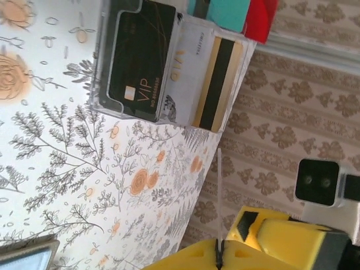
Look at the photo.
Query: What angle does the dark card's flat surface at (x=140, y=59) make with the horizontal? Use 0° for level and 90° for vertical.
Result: 77 deg.
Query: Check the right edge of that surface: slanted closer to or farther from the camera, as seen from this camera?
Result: Closer.
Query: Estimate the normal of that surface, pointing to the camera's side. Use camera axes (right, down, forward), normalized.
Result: (-0.23, 0.20, -0.95)
